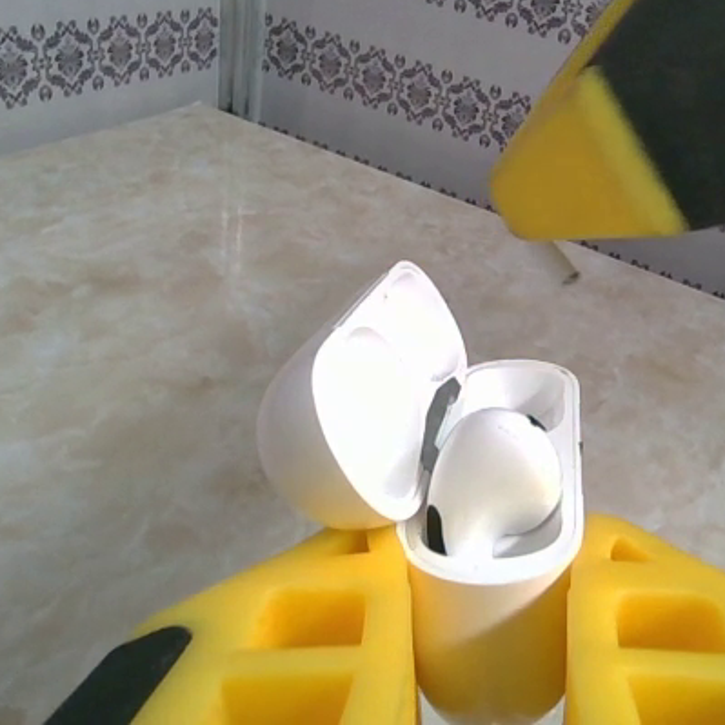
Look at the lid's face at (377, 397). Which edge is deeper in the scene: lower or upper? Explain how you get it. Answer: Normal (right, down, forward): [0.80, -0.41, -0.43]
Result: Upper.
